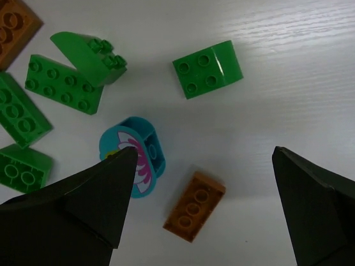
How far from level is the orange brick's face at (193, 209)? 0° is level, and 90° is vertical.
4 deg
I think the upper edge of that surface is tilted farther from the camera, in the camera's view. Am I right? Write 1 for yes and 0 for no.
0
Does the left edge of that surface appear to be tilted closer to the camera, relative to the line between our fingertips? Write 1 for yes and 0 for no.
0
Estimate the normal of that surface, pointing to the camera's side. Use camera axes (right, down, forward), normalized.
[-0.25, 0.25, -0.93]
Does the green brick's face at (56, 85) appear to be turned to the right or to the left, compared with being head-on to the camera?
left
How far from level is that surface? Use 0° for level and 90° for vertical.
2 deg
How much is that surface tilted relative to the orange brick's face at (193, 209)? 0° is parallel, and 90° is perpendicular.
3 deg
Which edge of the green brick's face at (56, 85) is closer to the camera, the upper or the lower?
upper
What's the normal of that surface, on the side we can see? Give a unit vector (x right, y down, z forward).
[-0.24, 0.30, -0.92]
